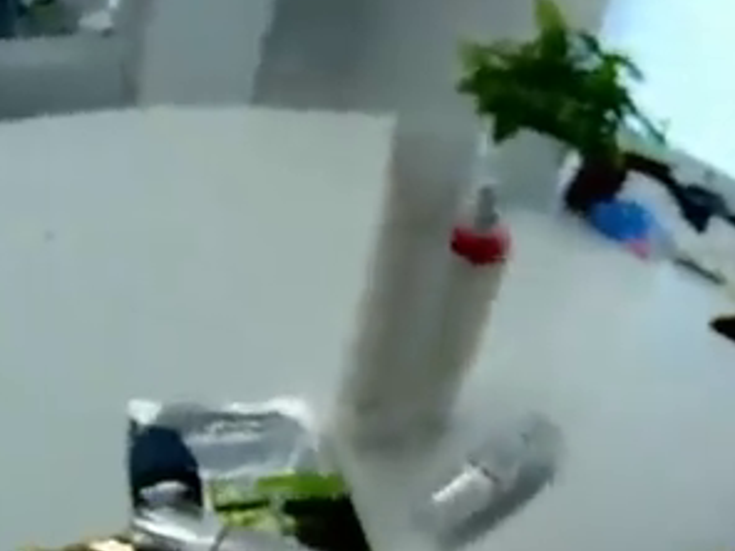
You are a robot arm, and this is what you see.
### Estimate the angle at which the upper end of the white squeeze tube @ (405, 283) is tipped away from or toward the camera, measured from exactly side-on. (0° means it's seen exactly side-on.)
Toward the camera by 30 deg.

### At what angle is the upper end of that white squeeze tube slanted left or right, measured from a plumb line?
Left by 3 deg.

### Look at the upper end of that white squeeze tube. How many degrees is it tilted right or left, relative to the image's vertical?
Right by 13 deg.

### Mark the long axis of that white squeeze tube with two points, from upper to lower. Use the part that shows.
(442, 123) and (368, 444)

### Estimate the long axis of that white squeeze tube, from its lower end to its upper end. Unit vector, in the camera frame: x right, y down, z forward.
(0.16, -0.88, -0.45)

